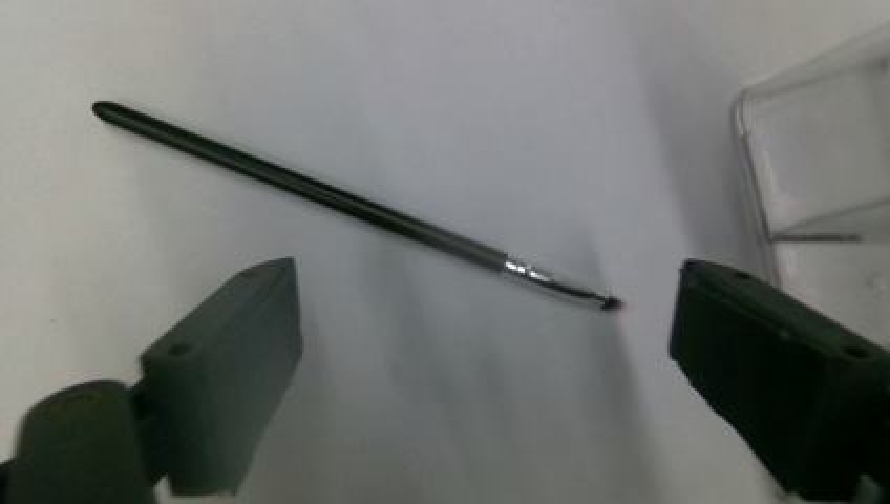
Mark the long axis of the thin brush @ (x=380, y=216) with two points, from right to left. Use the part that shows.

(x=620, y=308) and (x=93, y=105)

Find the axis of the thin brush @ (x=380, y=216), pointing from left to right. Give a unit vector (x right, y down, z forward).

(0.93, 0.36, 0.08)

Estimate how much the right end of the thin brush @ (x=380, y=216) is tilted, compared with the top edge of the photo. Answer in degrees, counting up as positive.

-21

